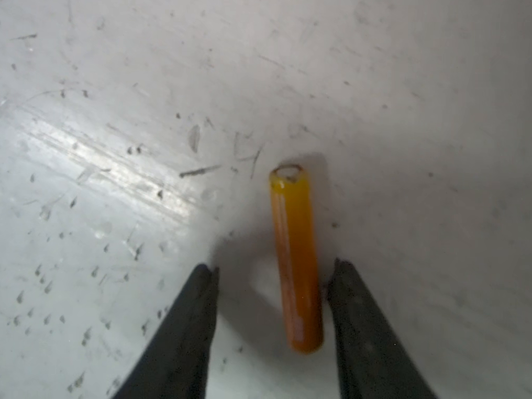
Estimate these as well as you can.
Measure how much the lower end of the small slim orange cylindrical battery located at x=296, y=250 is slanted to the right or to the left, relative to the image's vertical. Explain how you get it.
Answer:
Ends: lower x=307, y=353; upper x=287, y=165
Result: right by 6 degrees
